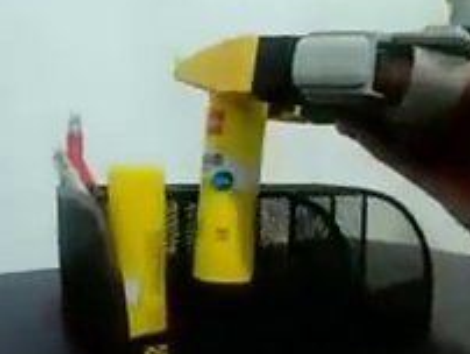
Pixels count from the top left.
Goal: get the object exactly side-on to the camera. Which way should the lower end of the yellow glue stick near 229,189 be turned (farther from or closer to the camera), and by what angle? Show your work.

Ends: lower 222,284; upper 239,95
Axis, upper to lower (right, down, forward): (-0.09, 1.00, -0.01)
Result: turn it closer to the camera by 1 degree

